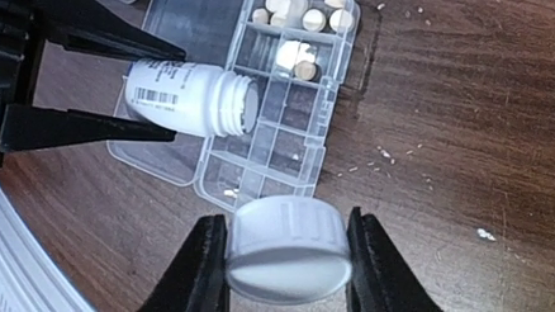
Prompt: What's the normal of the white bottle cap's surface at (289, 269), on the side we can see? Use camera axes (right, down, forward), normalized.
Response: x=0.02, y=0.64, z=-0.77

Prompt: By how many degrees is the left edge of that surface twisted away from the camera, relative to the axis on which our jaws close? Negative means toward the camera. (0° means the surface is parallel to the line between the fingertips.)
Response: -2

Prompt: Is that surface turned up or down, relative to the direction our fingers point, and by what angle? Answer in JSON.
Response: {"direction": "up", "degrees": 4}

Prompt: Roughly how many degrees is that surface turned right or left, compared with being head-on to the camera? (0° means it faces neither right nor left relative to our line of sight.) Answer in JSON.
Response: {"direction": "right", "degrees": 4}

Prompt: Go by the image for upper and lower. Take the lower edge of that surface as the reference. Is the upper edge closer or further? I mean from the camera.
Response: closer

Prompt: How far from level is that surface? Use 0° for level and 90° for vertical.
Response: 52°

